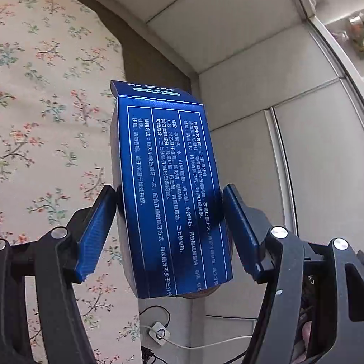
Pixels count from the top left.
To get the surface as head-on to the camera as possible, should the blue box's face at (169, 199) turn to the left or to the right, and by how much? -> Turn it left by 19 deg
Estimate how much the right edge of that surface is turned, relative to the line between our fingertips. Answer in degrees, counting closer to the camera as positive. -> -18
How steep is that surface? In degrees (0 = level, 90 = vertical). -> 30 deg
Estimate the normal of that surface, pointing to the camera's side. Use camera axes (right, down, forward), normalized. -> [0.38, -0.17, -0.91]
